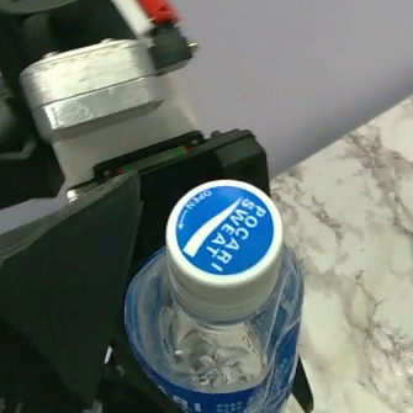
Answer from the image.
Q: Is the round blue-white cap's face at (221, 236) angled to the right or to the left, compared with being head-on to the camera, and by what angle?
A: 3° left
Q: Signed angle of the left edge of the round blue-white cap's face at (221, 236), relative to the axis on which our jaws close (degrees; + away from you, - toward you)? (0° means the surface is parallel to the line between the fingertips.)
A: -6
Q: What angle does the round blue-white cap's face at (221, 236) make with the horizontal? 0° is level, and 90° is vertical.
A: 27°
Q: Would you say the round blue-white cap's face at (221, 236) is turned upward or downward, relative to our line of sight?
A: up
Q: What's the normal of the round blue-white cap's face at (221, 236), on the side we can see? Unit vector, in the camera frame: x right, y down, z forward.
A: (-0.07, -0.43, -0.90)
